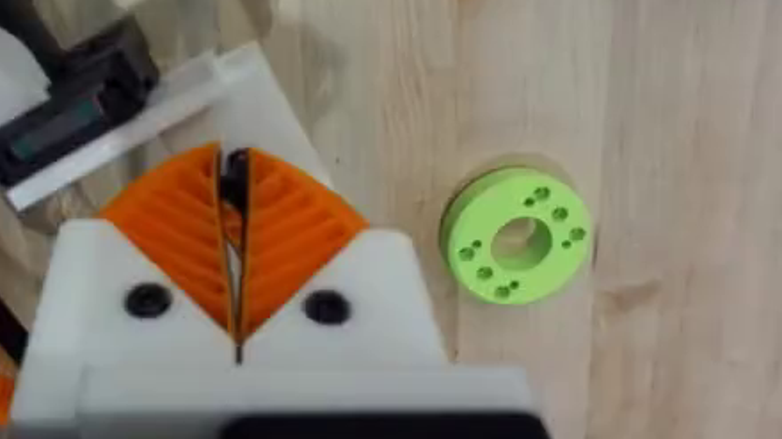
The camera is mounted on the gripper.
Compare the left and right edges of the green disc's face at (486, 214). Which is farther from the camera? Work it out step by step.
Normal (right, down, forward): (0.26, 0.42, -0.87)
Result: right
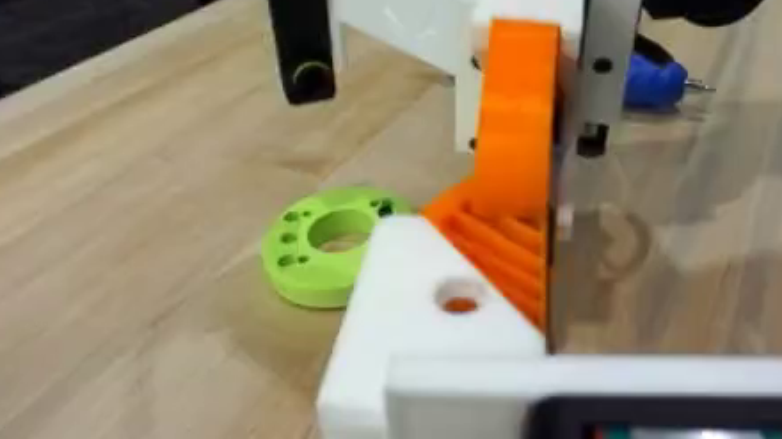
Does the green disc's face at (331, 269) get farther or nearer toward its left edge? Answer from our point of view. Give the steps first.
Normal (right, down, forward): (-0.13, -0.75, -0.65)
Result: farther
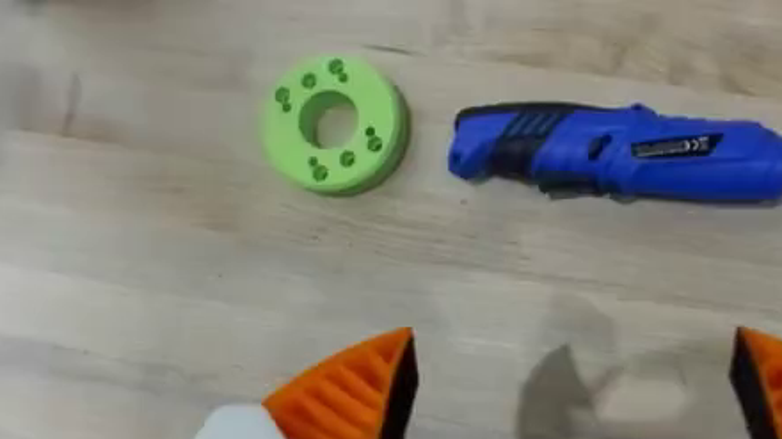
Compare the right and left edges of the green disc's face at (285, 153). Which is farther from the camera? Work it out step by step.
Normal (right, down, forward): (-0.33, -0.22, -0.92)
Result: left
